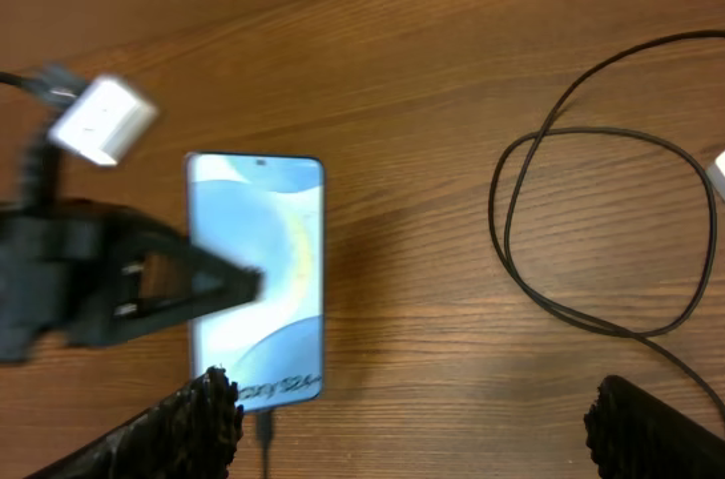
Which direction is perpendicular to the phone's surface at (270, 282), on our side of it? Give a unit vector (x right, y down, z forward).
x=0.34, y=0.12, z=-0.93
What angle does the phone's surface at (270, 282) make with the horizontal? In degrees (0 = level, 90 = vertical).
45°.
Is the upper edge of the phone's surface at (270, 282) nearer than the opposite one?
Yes.
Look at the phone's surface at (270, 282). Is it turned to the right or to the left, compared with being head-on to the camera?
Right.
